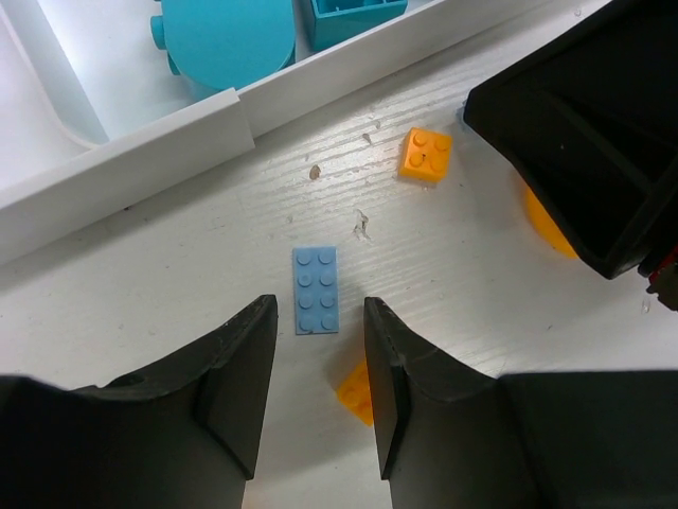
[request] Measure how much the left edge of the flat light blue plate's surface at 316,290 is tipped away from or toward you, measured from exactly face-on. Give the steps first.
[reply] Normal (right, down, forward): (0.09, -0.08, -0.99)
Result: toward by 2°
